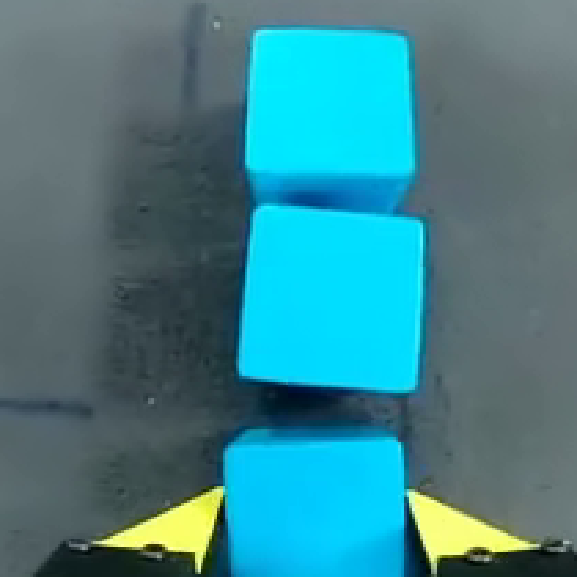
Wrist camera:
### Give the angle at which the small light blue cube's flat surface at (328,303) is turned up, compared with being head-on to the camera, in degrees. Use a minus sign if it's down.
6

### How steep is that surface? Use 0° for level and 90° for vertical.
0 degrees

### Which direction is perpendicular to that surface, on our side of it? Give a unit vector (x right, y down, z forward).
[-0.02, -0.13, -0.99]

